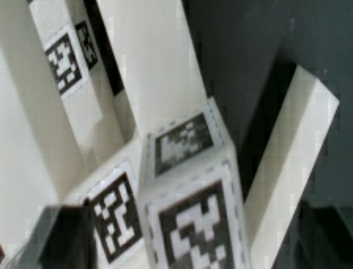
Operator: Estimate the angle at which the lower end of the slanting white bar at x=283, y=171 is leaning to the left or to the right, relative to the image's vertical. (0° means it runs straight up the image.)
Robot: to the left by 22 degrees
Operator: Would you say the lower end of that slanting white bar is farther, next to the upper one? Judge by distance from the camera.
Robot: yes
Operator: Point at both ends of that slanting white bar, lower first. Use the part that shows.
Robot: x=248, y=259 and x=319, y=81
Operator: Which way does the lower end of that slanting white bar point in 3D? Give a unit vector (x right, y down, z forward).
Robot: [-0.48, 0.82, 0.30]
